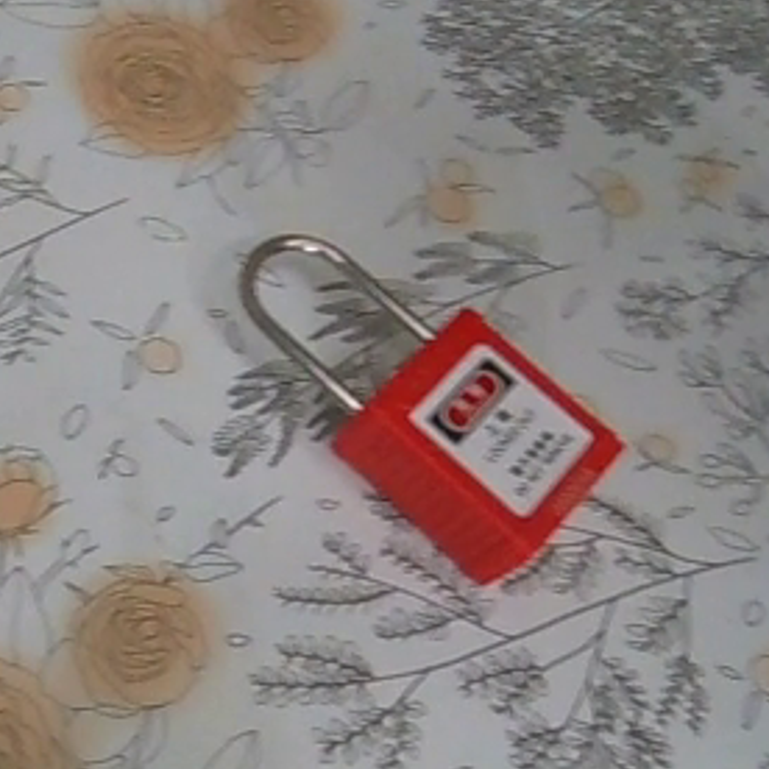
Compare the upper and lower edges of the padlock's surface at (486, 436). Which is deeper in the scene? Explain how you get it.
Normal (right, down, forward): (0.40, -0.46, -0.79)
Result: upper
